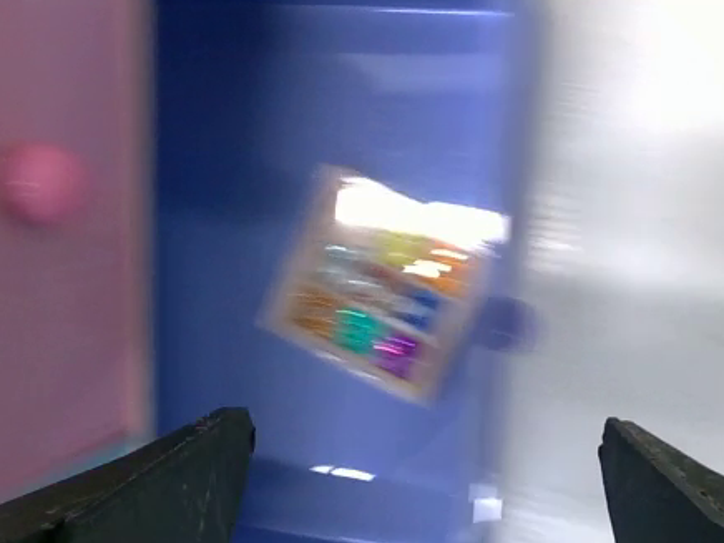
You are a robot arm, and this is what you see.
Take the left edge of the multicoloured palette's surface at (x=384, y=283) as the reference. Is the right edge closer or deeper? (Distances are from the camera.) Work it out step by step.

Normal (right, down, forward): x=-0.32, y=0.07, z=-0.94
Result: Closer.

